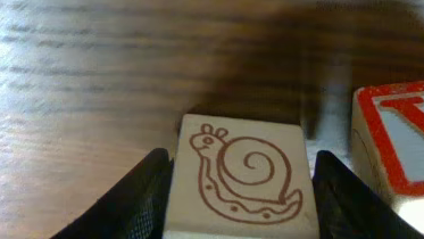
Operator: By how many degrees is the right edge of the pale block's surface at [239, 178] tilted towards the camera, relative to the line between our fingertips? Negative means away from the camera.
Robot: -6
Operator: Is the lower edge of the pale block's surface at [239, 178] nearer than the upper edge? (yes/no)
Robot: Yes.
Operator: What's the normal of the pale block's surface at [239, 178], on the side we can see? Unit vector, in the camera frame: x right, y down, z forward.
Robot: (0.06, -0.66, -0.75)
